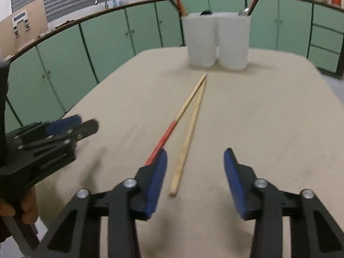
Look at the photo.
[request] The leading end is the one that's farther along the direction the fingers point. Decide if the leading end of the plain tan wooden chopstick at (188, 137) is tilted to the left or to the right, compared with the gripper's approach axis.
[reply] Right
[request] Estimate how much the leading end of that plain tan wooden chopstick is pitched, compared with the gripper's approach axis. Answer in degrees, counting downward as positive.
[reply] -24
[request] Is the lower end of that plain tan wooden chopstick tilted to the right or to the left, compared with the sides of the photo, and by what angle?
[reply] 16° left
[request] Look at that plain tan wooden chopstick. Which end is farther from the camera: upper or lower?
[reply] Upper
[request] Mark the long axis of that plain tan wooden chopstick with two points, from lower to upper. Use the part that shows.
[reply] (172, 196) and (205, 79)
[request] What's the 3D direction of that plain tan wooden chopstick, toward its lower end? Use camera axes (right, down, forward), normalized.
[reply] x=-0.28, y=0.69, z=-0.67
